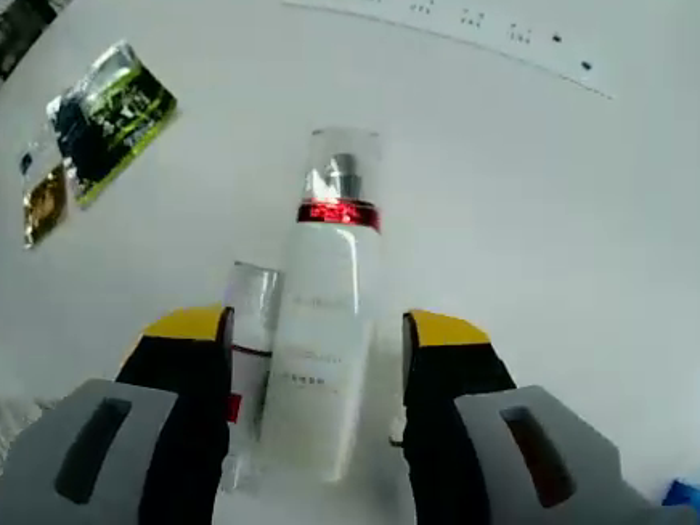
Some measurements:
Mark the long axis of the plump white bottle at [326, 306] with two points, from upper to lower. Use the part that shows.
[346, 129] and [299, 478]
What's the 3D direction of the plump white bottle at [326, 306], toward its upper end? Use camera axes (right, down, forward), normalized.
[0.10, -0.99, 0.14]
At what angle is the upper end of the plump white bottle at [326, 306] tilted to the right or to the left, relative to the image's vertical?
to the right by 8 deg
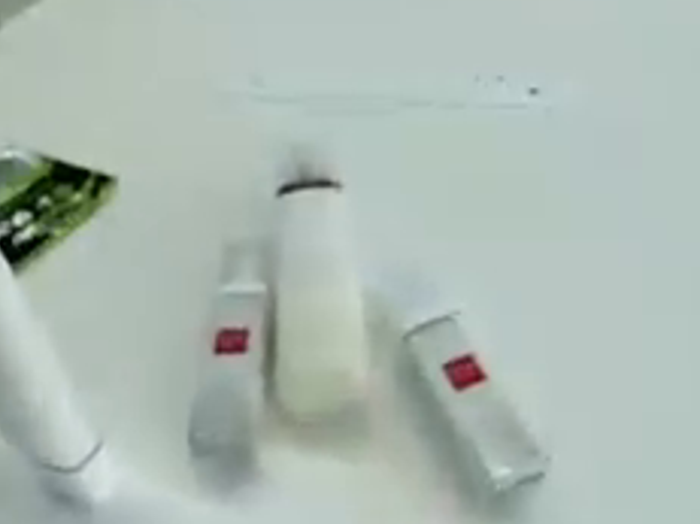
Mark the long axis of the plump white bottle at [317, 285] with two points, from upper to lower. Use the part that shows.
[303, 152] and [323, 419]
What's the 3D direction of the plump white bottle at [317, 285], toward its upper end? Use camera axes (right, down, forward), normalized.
[-0.10, -0.72, 0.68]
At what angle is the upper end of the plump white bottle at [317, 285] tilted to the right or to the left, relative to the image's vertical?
to the left by 4 deg
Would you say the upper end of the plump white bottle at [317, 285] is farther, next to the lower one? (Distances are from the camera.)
yes
